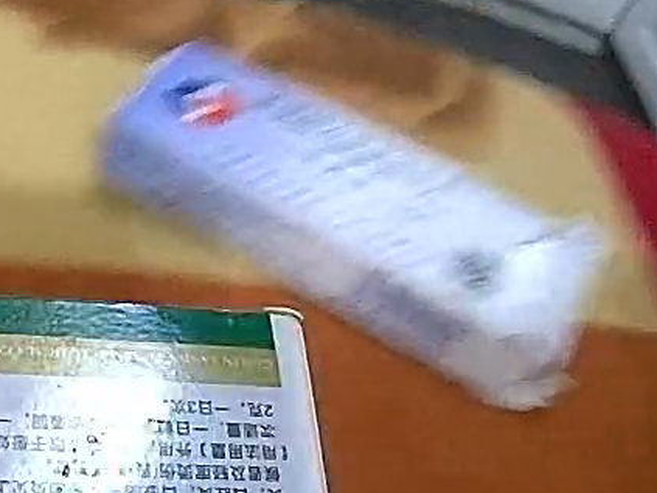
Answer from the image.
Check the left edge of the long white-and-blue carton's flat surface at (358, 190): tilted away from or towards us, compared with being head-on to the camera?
towards us
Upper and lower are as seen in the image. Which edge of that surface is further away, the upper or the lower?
the upper edge
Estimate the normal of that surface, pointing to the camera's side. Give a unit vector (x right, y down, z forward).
x=0.35, y=-0.62, z=-0.70
